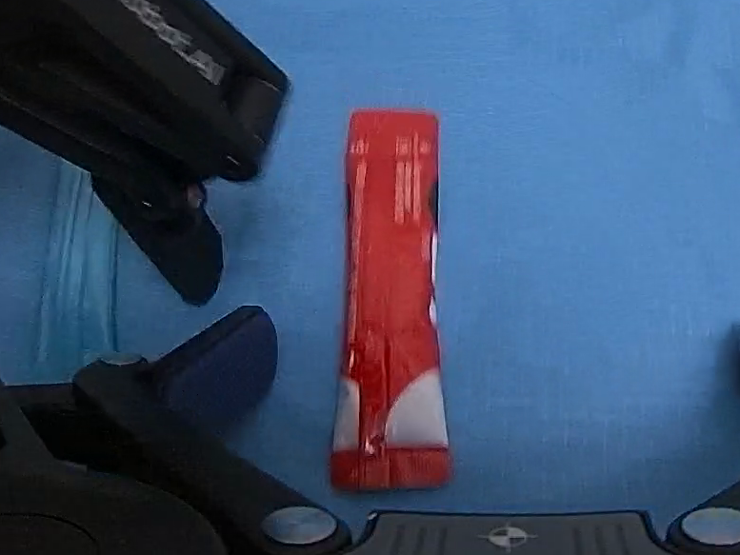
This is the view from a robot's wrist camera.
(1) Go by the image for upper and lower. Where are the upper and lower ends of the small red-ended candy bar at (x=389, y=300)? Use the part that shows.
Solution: (x=389, y=110) and (x=397, y=489)
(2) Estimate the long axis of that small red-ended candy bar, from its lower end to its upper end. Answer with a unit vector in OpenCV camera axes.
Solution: x=0.01, y=-0.82, z=0.57
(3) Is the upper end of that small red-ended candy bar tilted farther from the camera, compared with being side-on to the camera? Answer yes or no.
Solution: yes
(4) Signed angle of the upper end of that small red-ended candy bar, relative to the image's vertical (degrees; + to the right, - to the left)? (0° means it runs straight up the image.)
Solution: -1
